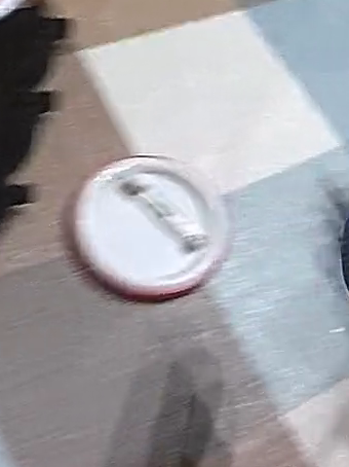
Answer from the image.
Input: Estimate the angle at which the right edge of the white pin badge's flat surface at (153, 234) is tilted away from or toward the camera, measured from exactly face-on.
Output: Away from the camera by 13 deg.
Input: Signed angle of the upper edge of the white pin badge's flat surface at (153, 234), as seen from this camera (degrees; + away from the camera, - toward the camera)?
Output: 27
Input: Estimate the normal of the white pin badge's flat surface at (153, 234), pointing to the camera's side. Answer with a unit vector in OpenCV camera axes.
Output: [0.22, -0.44, -0.87]
